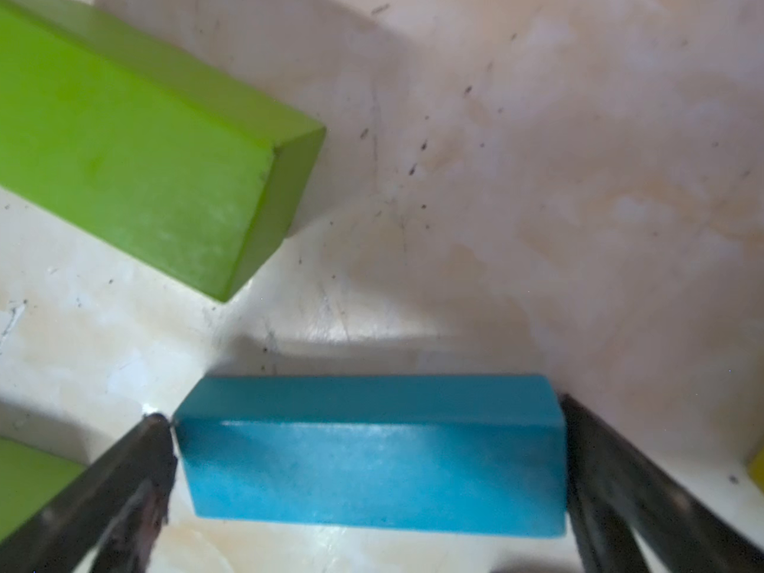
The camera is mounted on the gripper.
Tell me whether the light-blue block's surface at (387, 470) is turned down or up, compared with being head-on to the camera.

Down.

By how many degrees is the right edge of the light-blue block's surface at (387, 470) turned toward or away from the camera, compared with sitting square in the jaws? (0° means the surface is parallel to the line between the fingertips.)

Toward the camera by 7 degrees.

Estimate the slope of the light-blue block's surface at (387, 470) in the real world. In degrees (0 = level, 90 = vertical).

2 degrees.

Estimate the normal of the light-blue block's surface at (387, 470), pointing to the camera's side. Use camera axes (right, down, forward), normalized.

x=-0.10, y=0.41, z=-0.91

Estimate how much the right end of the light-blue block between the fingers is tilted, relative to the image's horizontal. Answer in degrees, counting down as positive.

2

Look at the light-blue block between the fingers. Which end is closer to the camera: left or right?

The right end.

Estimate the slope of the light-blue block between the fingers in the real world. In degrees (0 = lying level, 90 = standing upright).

1 degree.

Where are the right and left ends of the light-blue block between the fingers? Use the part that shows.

(572, 465) and (167, 449)

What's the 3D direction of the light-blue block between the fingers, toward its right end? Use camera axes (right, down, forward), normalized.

x=0.99, y=-0.03, z=-0.13

